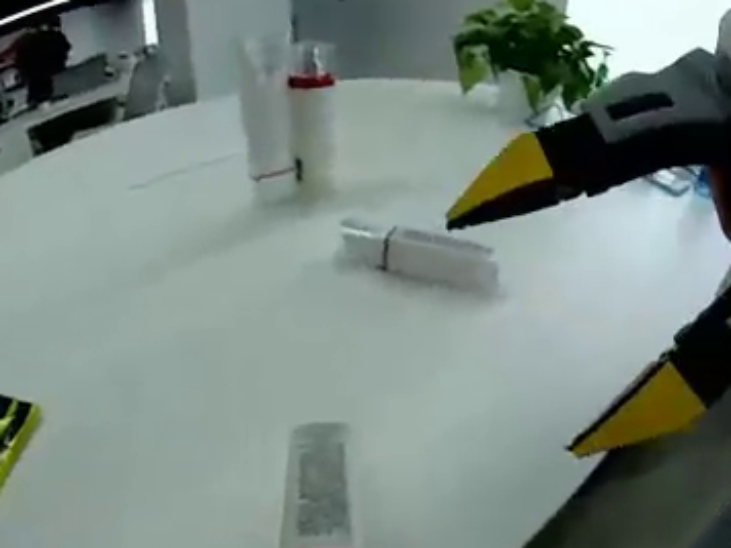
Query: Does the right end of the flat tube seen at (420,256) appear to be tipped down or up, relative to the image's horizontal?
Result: down
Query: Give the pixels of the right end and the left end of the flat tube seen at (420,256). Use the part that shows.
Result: (500,274) and (338,243)
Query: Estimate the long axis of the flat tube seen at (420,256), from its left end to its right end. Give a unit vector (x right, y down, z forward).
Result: x=0.96, y=0.16, z=-0.22
